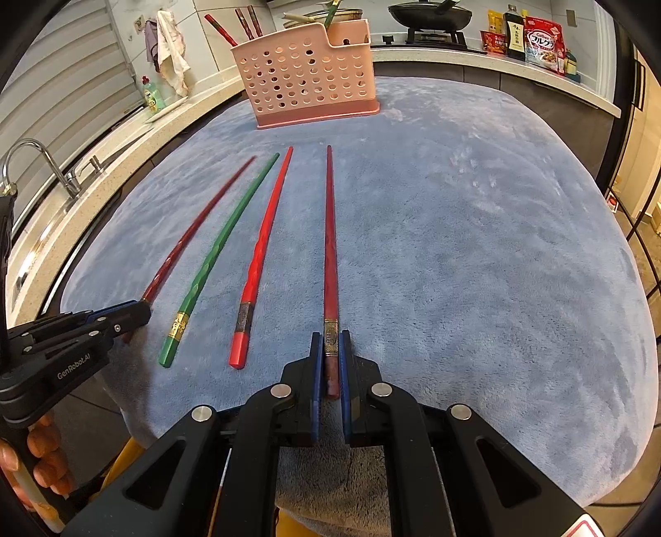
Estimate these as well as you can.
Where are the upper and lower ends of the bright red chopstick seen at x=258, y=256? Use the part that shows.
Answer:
x=291, y=146 and x=236, y=368
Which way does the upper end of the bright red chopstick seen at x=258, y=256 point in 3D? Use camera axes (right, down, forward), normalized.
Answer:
[0.02, -0.79, 0.61]
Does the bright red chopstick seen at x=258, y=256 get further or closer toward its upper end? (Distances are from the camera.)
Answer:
further
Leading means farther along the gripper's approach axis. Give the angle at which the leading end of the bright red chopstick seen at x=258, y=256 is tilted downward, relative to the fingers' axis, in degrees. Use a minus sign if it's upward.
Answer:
-40
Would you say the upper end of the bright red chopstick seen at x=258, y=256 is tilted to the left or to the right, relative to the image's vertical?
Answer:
to the right
